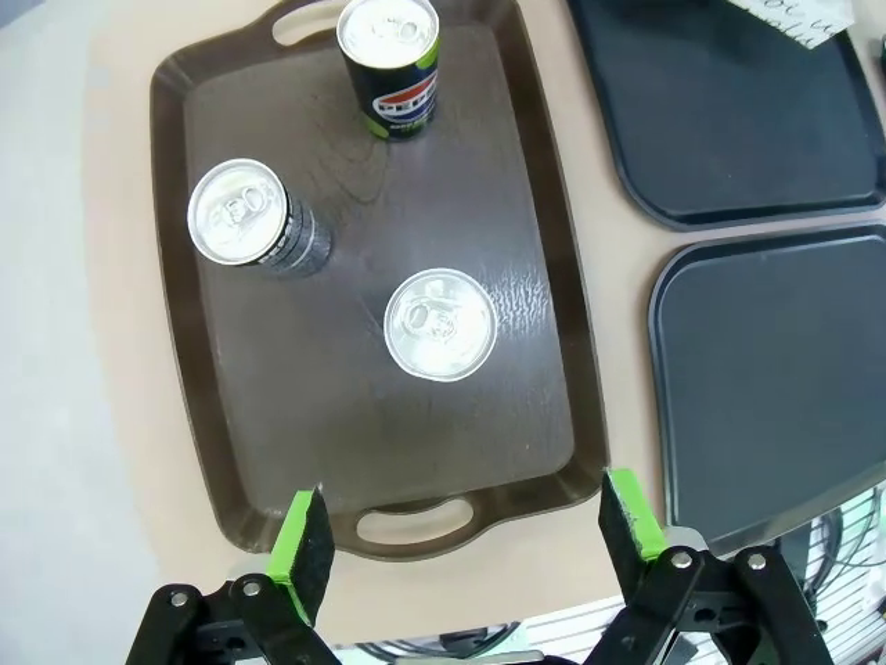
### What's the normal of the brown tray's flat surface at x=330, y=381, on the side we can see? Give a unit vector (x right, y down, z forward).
x=0.02, y=0.06, z=-1.00

